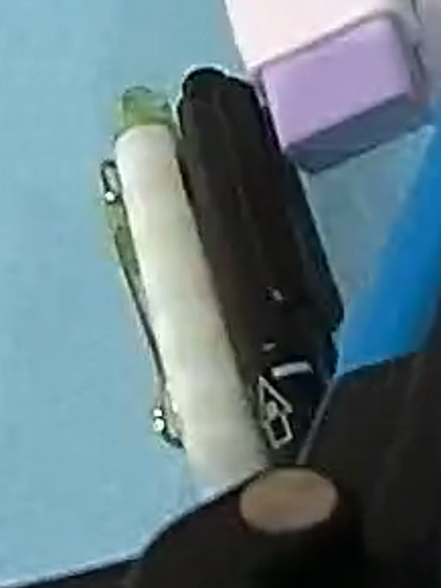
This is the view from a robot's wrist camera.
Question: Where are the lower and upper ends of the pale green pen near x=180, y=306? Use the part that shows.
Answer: x=236, y=489 and x=132, y=121

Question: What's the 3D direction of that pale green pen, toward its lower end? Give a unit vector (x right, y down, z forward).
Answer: x=0.24, y=0.83, z=-0.50

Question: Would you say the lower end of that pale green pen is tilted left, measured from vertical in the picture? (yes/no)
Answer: No

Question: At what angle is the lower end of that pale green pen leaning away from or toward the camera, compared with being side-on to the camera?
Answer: Toward by 30 deg

